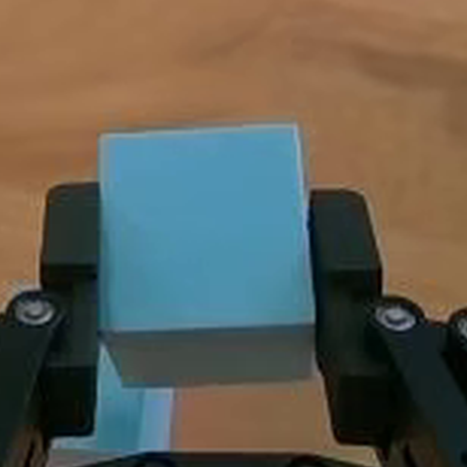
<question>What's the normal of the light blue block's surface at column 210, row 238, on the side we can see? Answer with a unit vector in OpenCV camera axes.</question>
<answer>x=-0.04, y=-0.34, z=-0.94</answer>
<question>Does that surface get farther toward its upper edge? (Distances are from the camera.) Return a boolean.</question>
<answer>True</answer>
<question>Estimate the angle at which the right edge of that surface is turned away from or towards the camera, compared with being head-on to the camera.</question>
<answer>3 degrees towards the camera.</answer>
